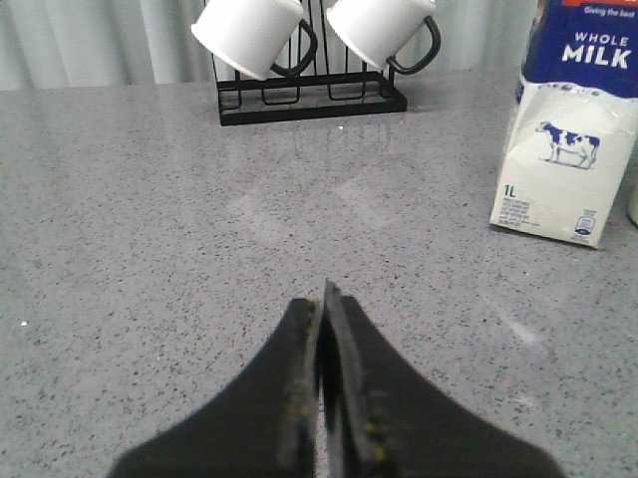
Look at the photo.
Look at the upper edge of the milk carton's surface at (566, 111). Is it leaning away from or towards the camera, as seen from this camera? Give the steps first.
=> Normal (right, down, forward): x=-0.42, y=0.50, z=-0.75
Result: Towards
